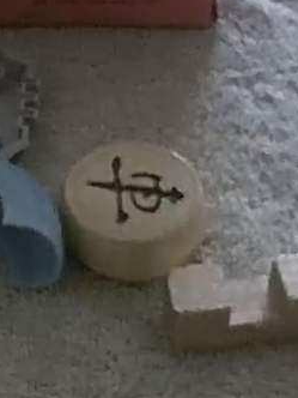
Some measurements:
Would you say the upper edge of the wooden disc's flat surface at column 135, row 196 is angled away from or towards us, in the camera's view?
away from us

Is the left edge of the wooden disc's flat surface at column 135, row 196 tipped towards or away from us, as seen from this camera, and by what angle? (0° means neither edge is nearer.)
0 degrees

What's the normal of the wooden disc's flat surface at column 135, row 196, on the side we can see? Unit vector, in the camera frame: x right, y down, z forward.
x=0.02, y=-0.67, z=-0.74

